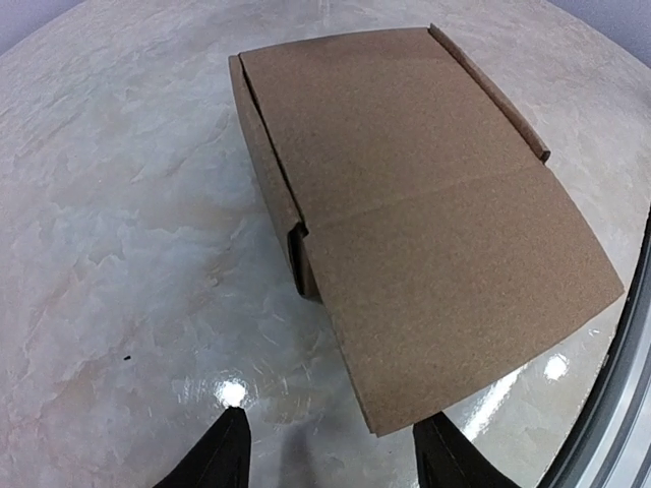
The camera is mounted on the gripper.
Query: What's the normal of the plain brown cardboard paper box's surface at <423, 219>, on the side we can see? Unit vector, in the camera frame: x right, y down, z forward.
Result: [0.01, -0.45, -0.89]
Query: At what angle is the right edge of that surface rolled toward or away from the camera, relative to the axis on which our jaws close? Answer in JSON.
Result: {"direction": "away", "degrees": 1}
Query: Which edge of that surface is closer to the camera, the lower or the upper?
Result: Lower.
